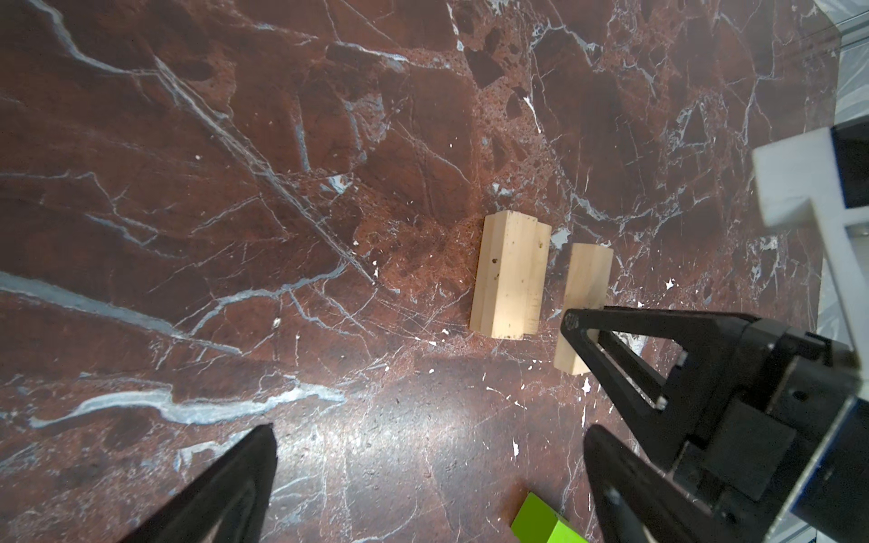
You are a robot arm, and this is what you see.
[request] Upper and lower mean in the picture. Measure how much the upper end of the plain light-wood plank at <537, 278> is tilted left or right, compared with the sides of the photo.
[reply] 7 degrees right.
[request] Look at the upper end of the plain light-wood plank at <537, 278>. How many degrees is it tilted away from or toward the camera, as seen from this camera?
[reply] 4 degrees away from the camera.
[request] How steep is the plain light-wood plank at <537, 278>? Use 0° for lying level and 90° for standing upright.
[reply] 1 degree.
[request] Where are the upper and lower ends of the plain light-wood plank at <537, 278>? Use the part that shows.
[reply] <543, 222> and <530, 334>
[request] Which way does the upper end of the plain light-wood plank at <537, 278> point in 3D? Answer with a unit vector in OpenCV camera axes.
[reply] (0.14, -0.99, 0.05)
